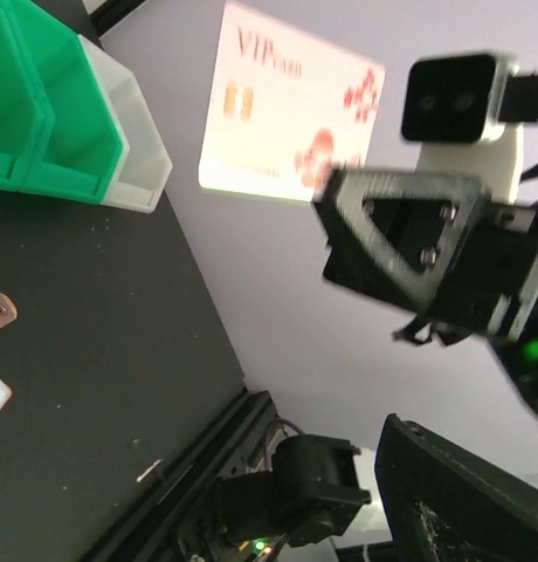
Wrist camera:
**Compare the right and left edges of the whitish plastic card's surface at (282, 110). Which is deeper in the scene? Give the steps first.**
Normal (right, down, forward): (0.70, 0.24, -0.67)
Result: Right

